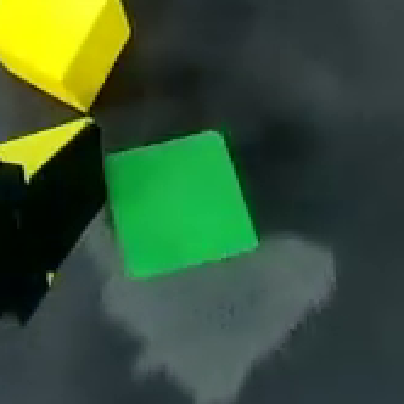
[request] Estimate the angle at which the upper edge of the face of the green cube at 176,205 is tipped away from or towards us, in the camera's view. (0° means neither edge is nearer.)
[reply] 5° away from us
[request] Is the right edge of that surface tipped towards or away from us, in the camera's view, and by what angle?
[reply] 5° towards us
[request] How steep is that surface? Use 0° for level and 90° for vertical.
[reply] 1°
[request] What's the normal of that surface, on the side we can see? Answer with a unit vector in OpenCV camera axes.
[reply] (-0.04, -0.10, -0.99)
